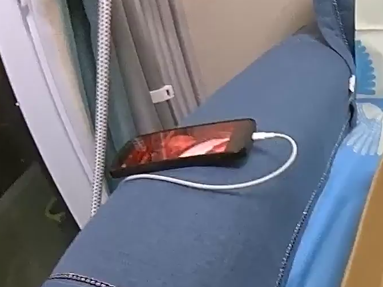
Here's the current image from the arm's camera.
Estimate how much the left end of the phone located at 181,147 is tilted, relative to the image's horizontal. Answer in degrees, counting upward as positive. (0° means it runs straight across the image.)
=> -9
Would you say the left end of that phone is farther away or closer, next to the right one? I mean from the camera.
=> Farther away
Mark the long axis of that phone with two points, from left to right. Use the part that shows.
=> 108,161 and 256,138
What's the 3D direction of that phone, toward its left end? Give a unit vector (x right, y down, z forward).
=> [-0.94, 0.10, 0.32]
